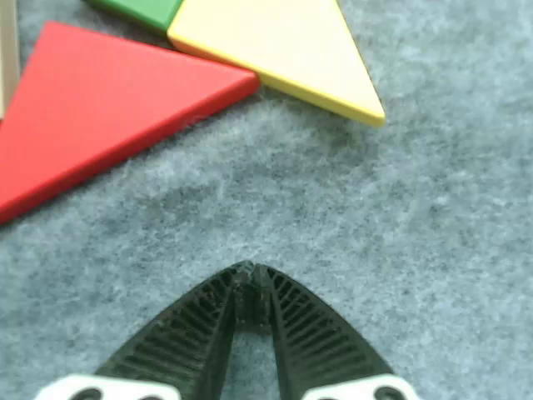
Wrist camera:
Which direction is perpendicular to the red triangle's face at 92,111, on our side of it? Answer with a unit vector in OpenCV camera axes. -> x=-0.06, y=-0.03, z=-1.00
